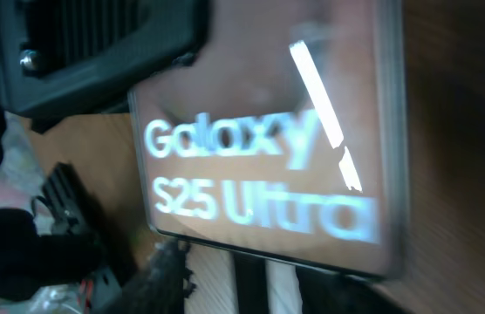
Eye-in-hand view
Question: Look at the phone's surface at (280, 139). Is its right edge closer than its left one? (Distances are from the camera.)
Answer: yep

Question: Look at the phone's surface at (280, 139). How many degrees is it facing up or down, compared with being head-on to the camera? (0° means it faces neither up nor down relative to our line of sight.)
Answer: 5° down

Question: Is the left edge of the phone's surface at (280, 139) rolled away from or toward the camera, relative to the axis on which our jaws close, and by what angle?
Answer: 29° away

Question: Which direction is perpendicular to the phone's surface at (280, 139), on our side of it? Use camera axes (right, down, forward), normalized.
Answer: [-0.46, 0.14, -0.88]

